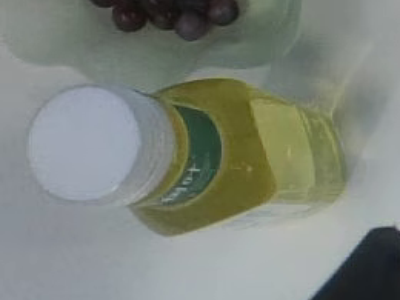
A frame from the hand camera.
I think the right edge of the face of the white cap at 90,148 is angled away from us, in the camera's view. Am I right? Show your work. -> Normal (right, down, forward): x=-0.38, y=-0.05, z=-0.92
Result: no
